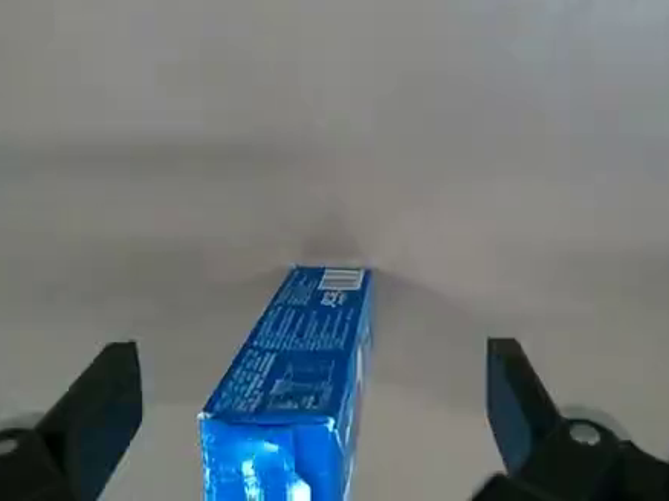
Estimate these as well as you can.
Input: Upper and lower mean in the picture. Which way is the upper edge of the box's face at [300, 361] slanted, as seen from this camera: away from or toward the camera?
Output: Away.
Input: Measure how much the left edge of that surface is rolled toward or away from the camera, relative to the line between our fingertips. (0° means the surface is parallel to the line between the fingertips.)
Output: Away by 2 degrees.
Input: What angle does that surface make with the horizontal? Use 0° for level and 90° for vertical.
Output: 90 degrees.
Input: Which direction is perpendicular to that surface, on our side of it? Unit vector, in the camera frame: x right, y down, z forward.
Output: (-0.04, -0.95, -0.30)
